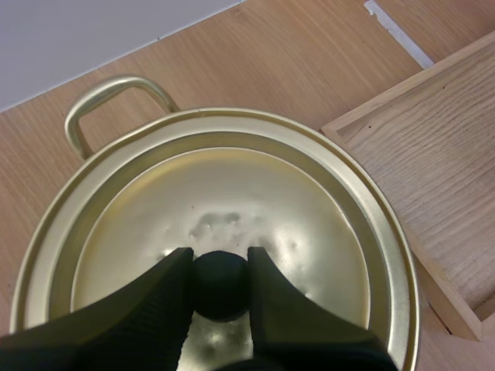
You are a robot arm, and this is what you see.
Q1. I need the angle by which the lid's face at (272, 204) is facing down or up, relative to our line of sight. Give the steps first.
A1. Normal (right, down, forward): x=0.06, y=-0.34, z=-0.94
Result: Up by 16°

